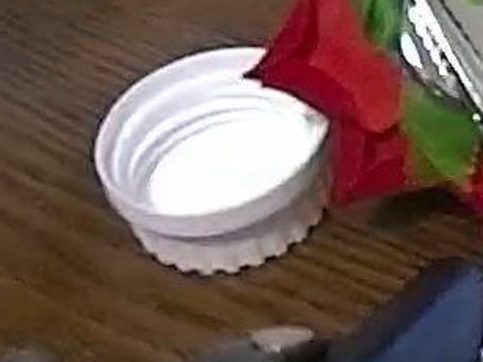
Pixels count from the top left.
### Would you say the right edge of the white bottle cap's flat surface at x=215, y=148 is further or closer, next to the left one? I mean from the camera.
Closer

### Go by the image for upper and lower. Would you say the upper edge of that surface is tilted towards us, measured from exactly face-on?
No

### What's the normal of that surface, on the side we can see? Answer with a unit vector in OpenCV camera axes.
x=-0.34, y=-0.64, z=-0.69

